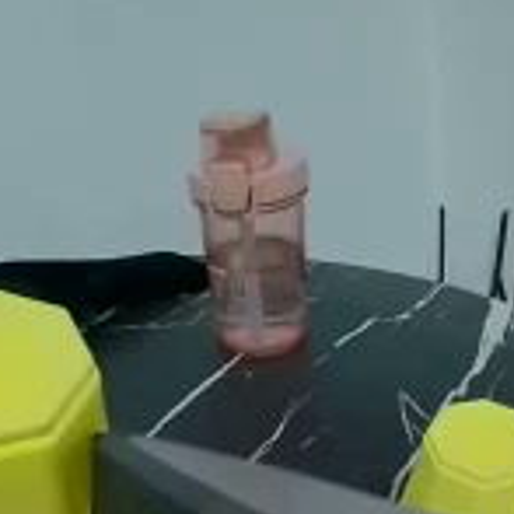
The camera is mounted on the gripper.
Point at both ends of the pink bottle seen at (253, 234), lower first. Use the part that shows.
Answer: (267, 357) and (233, 114)
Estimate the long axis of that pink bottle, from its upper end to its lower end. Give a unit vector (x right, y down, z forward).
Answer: [0.11, 0.87, 0.49]
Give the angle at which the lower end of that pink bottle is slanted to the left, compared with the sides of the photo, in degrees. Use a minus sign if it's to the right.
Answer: -8
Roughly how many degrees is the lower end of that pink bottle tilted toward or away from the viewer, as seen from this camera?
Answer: 28° away
